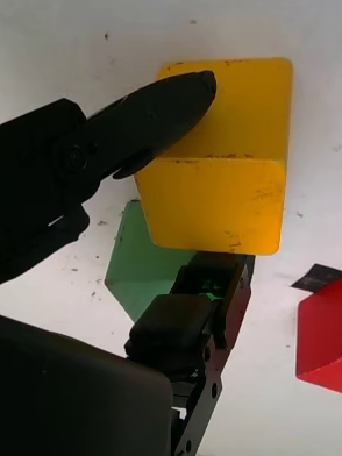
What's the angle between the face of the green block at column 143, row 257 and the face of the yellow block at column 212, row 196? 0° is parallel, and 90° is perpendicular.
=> 82 degrees
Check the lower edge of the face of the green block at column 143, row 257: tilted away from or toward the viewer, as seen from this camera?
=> toward the viewer
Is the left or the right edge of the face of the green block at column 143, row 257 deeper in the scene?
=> the left edge
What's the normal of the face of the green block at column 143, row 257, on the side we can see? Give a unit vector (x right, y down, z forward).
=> [-0.45, -0.55, -0.71]
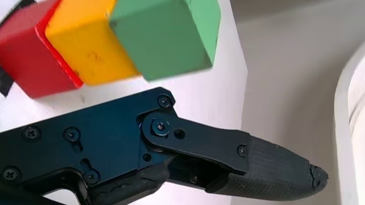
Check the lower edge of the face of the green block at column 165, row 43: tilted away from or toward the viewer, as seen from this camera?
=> away from the viewer
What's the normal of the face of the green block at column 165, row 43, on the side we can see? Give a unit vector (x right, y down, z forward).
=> [-0.13, 0.72, -0.68]
